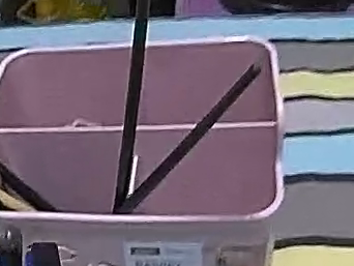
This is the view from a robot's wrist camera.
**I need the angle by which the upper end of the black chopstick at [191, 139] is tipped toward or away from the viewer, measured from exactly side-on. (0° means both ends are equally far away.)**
33° away.

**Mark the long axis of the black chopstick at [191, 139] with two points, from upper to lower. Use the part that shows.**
[260, 63] and [121, 214]

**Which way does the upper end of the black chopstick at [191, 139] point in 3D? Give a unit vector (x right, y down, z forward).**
(0.59, -0.61, 0.53)

